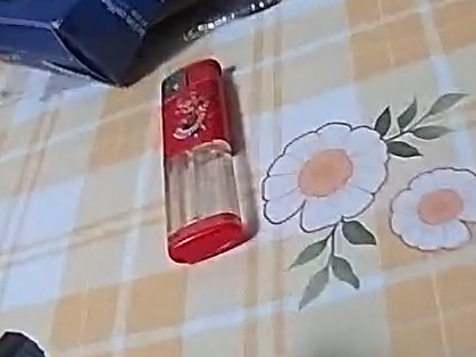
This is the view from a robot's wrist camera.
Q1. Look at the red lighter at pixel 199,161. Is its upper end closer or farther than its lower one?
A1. Farther.

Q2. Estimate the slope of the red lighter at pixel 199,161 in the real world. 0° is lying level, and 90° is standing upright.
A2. 3°.

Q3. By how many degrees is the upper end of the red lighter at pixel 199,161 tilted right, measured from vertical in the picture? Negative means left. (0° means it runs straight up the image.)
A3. -6

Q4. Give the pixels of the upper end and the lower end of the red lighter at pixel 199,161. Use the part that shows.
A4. 190,61 and 210,261

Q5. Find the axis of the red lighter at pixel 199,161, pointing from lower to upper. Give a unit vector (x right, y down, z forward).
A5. [-0.11, -0.71, 0.70]

